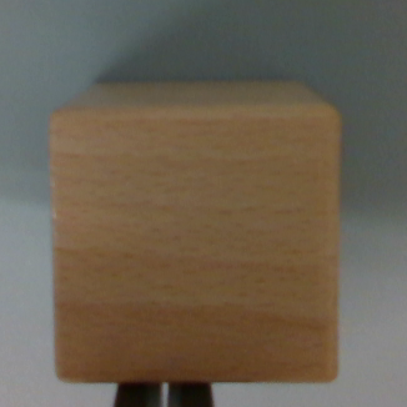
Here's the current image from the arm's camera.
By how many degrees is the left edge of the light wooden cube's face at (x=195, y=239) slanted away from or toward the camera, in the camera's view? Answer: 0 deg
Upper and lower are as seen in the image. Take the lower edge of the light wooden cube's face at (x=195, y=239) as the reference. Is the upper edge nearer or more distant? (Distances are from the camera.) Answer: nearer
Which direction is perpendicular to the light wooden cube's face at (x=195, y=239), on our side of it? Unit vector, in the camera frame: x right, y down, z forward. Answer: x=0.01, y=0.19, z=-0.98
